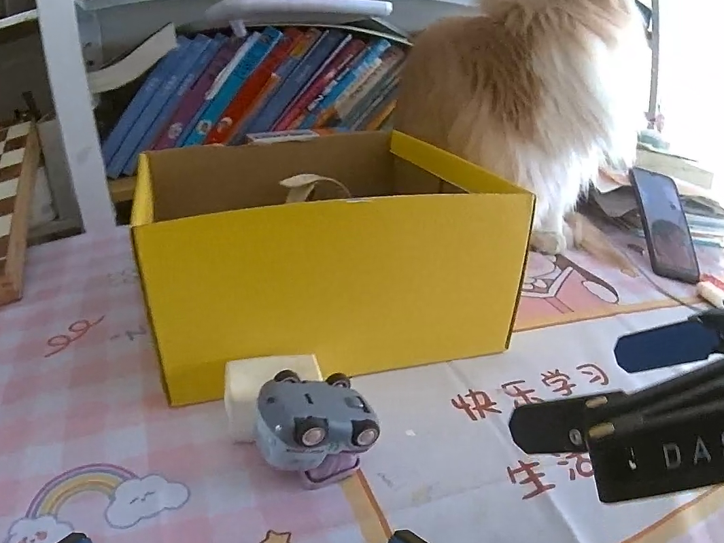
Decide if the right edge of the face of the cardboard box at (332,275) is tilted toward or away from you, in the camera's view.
away
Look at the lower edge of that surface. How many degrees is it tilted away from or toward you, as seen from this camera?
away by 27°
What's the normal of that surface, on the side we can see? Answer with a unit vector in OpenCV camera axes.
x=0.35, y=0.42, z=-0.84
